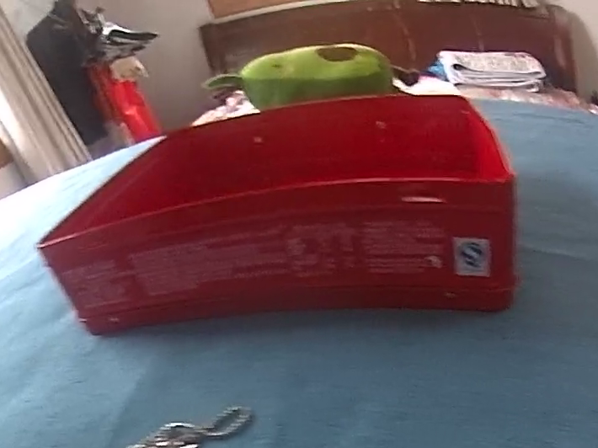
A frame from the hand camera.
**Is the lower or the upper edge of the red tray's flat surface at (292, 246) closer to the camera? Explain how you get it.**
Normal (right, down, forward): (-0.18, 0.39, -0.90)
Result: upper

